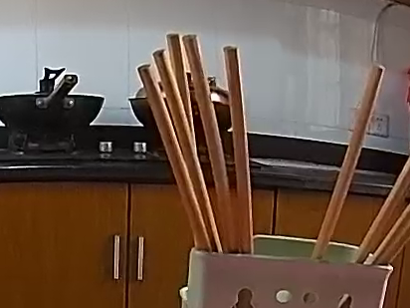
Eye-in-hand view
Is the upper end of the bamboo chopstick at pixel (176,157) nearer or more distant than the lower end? nearer
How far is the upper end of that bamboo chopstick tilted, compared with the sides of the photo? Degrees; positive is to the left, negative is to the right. 18
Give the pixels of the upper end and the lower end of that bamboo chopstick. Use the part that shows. (143,65) and (205,251)
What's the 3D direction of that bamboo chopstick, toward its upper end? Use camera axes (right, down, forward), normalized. [-0.24, -0.86, -0.45]
